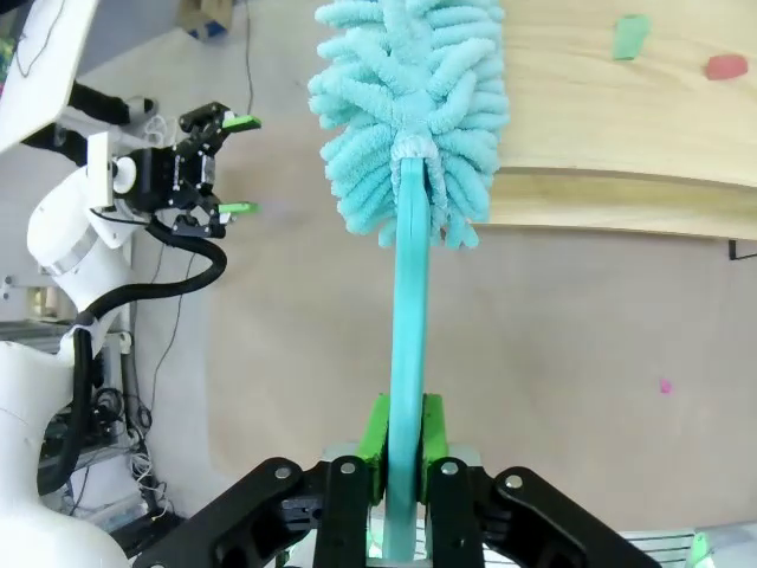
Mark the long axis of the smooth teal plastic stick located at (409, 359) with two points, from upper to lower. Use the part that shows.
(416, 159) and (397, 560)
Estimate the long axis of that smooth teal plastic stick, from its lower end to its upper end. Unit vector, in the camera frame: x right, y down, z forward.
[0.04, -0.99, 0.10]
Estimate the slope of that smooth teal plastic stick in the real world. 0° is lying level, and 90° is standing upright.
6 degrees
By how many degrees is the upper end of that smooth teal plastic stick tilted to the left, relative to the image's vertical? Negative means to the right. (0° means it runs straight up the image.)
-3
